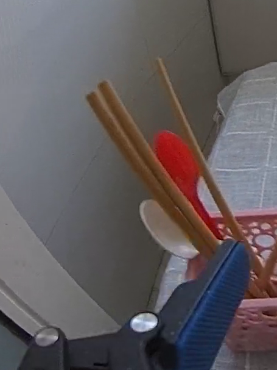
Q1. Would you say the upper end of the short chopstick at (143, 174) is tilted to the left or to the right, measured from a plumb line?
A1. Left

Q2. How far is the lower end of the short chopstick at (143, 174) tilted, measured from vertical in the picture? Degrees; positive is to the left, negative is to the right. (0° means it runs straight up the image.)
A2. -36

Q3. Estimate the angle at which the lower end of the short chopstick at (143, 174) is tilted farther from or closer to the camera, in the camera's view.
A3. Farther by 6°

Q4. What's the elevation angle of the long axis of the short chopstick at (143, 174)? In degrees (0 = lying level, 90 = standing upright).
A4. 57°

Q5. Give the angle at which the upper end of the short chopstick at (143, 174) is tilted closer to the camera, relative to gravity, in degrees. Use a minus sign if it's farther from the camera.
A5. -31

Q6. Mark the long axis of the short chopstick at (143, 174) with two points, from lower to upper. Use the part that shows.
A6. (204, 250) and (91, 92)

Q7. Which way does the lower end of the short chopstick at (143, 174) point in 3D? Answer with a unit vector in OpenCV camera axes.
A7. [0.62, 0.78, 0.10]

